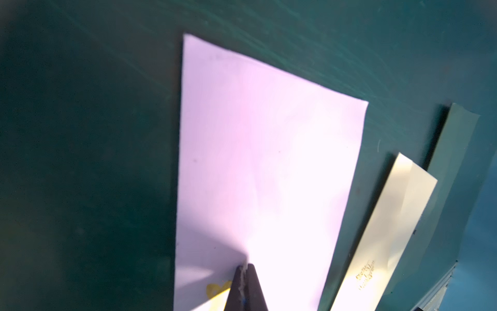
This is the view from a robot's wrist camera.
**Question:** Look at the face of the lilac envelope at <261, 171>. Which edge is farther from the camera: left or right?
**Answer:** the right edge

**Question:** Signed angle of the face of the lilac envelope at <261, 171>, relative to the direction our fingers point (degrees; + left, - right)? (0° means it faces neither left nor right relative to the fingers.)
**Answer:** -28

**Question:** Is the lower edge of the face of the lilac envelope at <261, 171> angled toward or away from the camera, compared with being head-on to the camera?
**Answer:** away from the camera

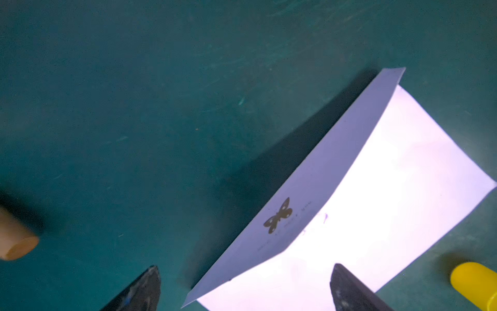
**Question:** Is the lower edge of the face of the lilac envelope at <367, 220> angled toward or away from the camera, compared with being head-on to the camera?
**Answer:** away from the camera

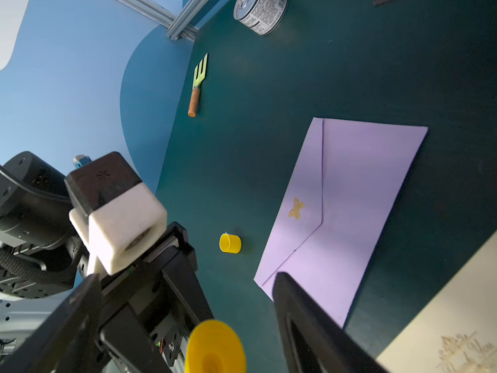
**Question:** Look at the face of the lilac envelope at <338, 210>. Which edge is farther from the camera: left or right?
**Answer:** the left edge

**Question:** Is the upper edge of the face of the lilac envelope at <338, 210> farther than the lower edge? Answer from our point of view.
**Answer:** yes

